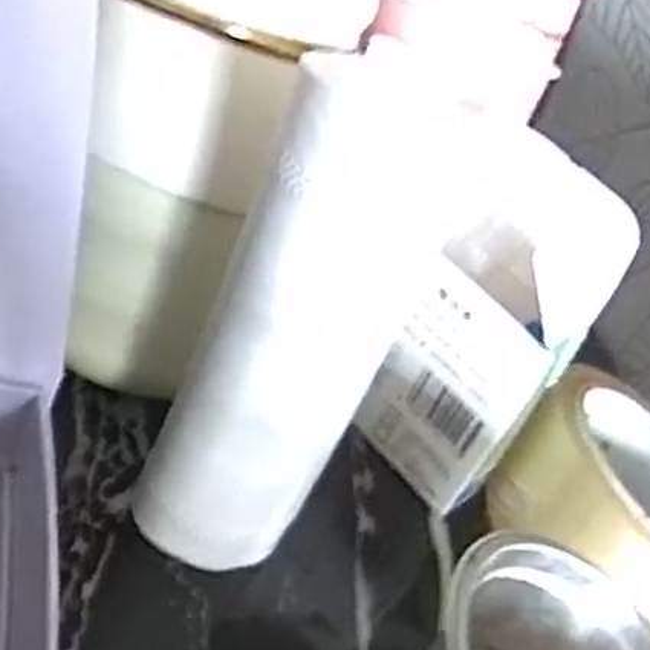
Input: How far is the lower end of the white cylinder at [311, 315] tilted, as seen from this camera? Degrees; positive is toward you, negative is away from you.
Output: -28
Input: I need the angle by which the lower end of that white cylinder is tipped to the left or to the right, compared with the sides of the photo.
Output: Left by 26°.
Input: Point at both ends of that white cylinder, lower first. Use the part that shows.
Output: [175, 558] and [422, 63]
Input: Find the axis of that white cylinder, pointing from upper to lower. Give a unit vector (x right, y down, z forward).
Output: (-0.45, 0.78, 0.44)
